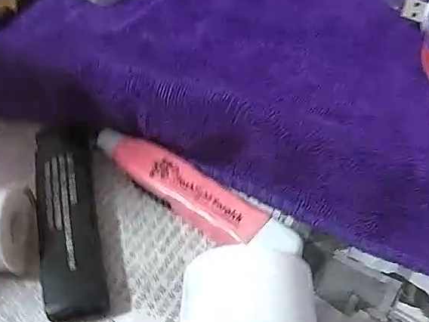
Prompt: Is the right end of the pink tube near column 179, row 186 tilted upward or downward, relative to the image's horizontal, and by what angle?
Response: 34° down

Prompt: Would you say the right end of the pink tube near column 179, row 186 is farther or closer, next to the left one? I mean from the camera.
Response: Closer

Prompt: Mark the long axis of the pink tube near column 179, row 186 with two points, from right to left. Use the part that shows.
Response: column 256, row 239 and column 101, row 133

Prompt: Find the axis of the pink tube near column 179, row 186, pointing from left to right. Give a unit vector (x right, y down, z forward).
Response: x=0.75, y=0.47, z=-0.47

